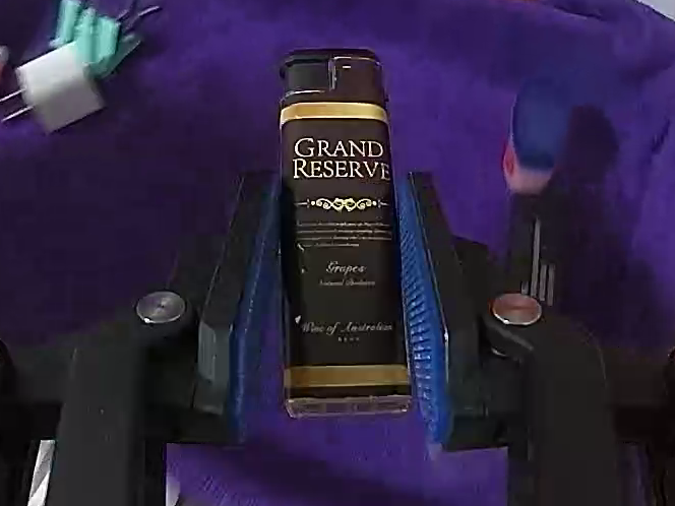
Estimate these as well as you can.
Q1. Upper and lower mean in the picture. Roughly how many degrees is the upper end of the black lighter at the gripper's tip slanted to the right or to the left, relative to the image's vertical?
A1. 3° to the left

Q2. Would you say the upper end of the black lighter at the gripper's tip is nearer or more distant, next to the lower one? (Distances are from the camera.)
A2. more distant

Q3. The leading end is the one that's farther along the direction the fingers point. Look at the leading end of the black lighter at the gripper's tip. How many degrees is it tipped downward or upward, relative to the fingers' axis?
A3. 42° upward

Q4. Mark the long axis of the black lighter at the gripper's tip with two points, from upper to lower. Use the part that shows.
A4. (x=331, y=48) and (x=350, y=414)

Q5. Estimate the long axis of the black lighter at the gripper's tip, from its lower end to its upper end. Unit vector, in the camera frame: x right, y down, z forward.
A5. [-0.05, -0.97, 0.22]

